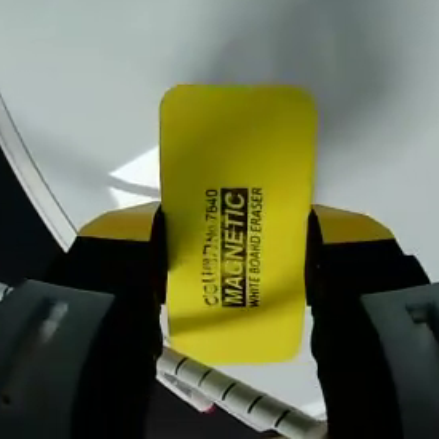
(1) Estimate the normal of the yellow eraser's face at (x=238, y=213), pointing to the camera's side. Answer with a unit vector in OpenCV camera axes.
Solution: [-0.01, 0.32, -0.95]
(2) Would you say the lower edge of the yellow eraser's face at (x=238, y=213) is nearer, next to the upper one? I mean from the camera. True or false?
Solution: false
